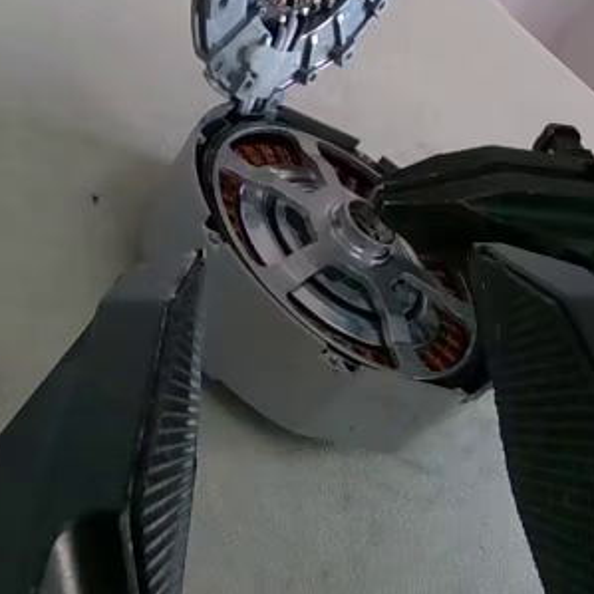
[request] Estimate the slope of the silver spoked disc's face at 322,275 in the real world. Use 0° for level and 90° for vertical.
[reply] 5 deg
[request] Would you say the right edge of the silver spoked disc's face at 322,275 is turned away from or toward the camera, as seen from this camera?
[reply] away
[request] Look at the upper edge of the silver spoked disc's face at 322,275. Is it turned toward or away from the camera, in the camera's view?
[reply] away
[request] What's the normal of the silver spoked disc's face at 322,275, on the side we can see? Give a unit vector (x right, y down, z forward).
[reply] (0.48, -0.62, -0.62)
